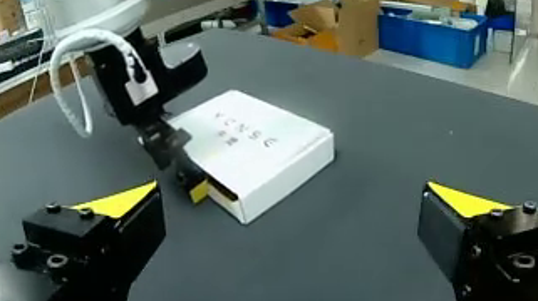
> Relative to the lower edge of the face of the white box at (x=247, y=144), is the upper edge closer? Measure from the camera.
No
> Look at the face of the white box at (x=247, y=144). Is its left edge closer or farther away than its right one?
Farther away
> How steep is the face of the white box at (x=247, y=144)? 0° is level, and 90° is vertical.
1 degree
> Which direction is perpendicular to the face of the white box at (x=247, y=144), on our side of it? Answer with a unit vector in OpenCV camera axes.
x=-0.19, y=-0.78, z=-0.60
